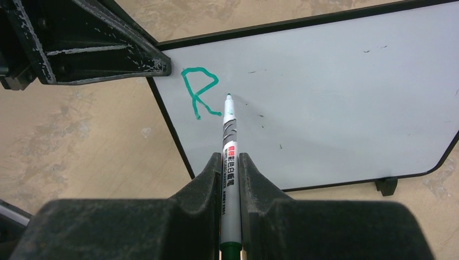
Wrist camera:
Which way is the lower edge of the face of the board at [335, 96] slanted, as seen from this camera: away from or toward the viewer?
Away from the viewer.

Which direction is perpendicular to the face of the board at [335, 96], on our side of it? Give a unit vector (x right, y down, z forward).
x=-0.01, y=0.64, z=-0.77

